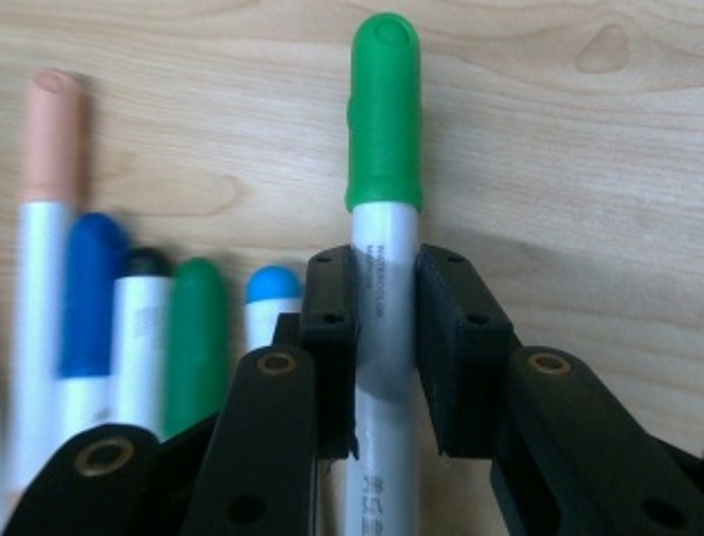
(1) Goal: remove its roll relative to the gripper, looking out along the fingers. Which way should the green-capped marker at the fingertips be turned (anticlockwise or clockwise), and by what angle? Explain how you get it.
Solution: Ends: upper (384, 14); lower (381, 211)
Axis, lower to upper (right, down, forward): x=0.02, y=-1.00, z=0.06
Fingers: x=-0.03, y=-0.31, z=0.95
Result: Turn it anticlockwise by 1 deg
